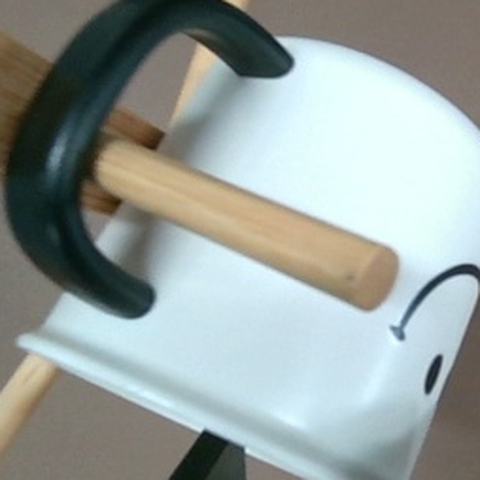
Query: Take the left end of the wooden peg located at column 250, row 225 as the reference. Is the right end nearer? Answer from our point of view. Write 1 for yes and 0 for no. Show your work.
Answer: Ends: right column 392, row 287; left column 96, row 158
Axis, left to right (right, down, forward): (0.70, 0.33, -0.64)
Result: 1
